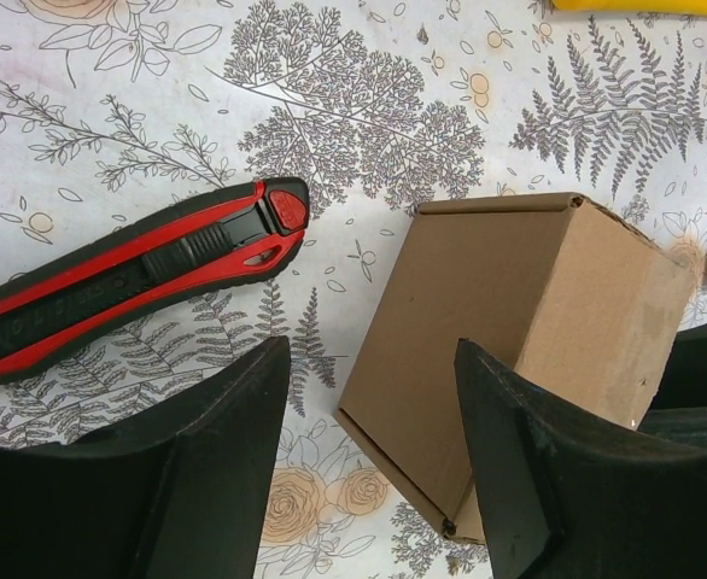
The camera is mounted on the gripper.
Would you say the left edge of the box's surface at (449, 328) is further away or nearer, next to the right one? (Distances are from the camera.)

Further away

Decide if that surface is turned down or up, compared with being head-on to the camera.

Up

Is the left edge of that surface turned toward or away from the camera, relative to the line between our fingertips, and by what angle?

57° away

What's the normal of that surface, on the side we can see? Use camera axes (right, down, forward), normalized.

[-0.86, -0.35, -0.38]

